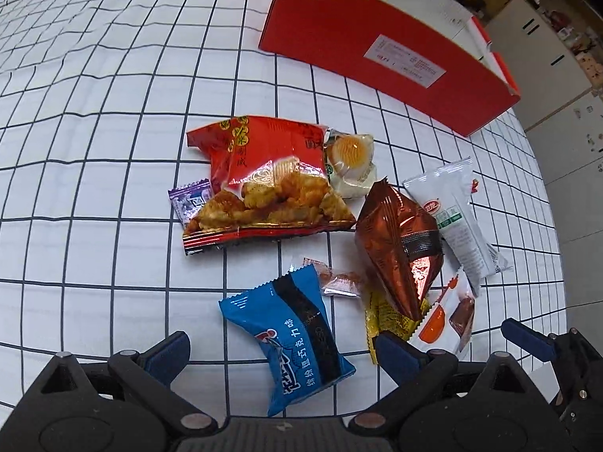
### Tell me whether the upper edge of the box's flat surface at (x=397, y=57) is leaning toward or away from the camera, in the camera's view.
Toward

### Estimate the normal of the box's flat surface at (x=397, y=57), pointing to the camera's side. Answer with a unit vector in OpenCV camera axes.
(-0.15, 0.94, -0.30)

